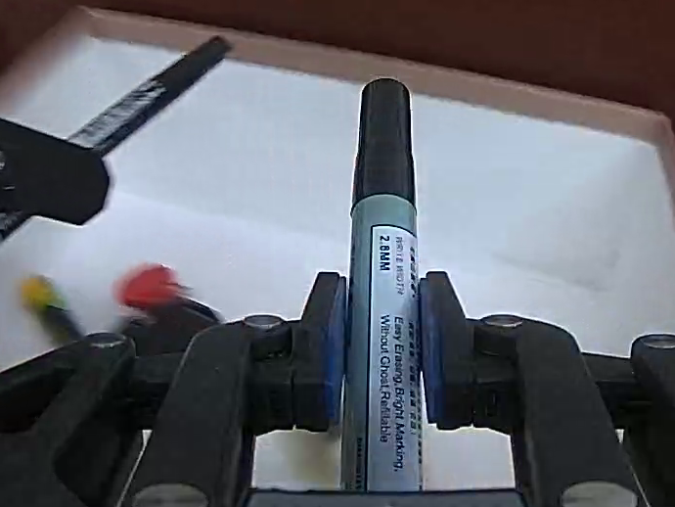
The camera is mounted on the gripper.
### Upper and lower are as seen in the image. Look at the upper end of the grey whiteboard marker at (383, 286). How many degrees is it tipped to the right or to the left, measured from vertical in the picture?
1° right

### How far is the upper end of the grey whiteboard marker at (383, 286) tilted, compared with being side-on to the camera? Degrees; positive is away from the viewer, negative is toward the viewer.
47

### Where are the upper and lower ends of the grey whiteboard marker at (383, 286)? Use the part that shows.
(387, 79) and (378, 491)

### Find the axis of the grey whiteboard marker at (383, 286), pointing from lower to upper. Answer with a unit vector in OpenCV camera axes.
x=0.06, y=-0.71, z=0.71

